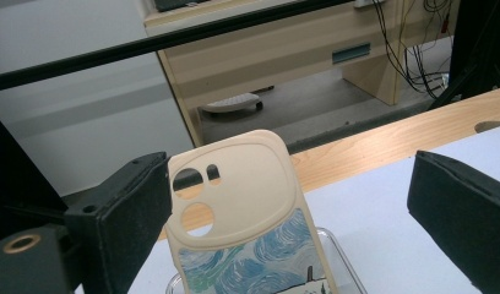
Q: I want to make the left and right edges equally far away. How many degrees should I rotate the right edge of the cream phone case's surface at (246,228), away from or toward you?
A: Turn it away from me by 2°
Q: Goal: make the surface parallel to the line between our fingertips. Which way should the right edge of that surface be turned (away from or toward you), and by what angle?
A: Turn it toward me by 1°
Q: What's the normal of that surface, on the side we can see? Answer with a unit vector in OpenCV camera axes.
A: (-0.03, -0.25, -0.97)
